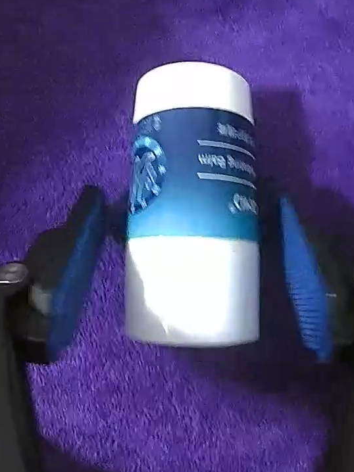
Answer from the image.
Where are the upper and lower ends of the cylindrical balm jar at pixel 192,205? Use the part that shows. 195,62 and 189,346
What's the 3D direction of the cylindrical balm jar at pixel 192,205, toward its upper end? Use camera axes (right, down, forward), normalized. [0.03, -0.99, 0.14]
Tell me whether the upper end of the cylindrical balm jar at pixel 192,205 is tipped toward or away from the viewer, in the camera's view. Away
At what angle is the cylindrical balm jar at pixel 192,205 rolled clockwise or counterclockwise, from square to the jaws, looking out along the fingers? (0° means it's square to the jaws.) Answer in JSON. {"direction": "CW", "degrees": 2}
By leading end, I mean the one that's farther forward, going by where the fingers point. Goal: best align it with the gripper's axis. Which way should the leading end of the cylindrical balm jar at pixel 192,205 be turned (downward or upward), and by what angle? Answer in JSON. {"turn": "down", "degrees": 47}
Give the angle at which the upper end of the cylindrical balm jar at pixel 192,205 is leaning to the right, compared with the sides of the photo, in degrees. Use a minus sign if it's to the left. 1
